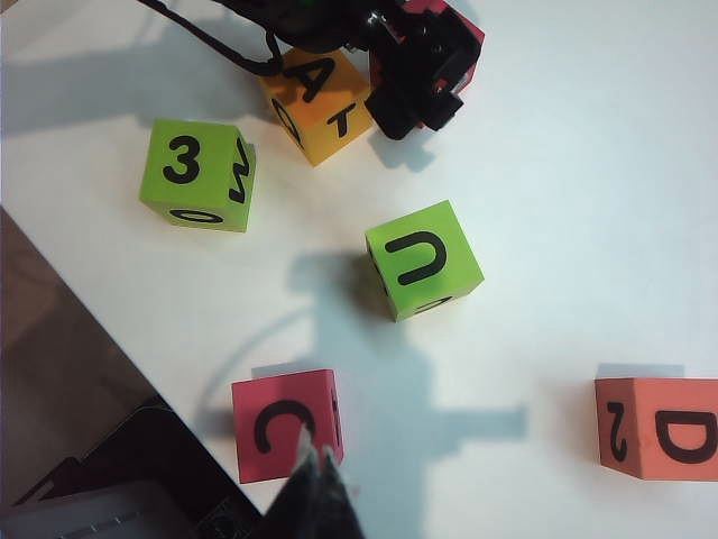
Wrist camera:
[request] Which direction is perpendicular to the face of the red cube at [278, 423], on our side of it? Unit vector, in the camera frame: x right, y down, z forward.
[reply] (-0.04, -0.20, -0.98)
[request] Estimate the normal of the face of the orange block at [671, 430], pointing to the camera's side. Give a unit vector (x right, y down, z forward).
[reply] (-0.06, -0.23, -0.97)
